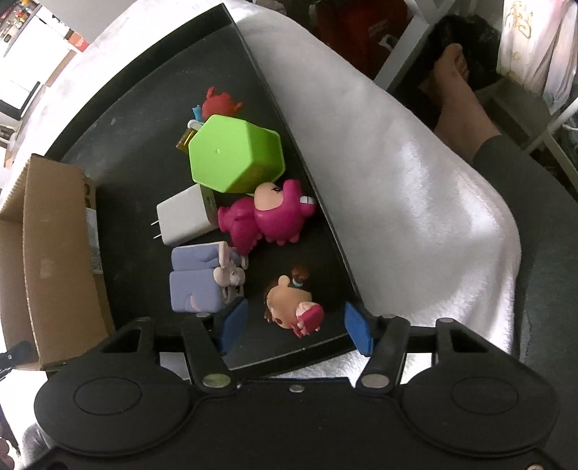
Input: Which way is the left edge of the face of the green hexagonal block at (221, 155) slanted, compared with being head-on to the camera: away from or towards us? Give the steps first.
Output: Normal (right, down, forward): x=-0.32, y=0.12, z=-0.94
Result: away
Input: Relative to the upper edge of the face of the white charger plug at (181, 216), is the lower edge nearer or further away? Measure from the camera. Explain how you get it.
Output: Normal (right, down, forward): x=-0.26, y=-0.12, z=-0.96
Result: nearer
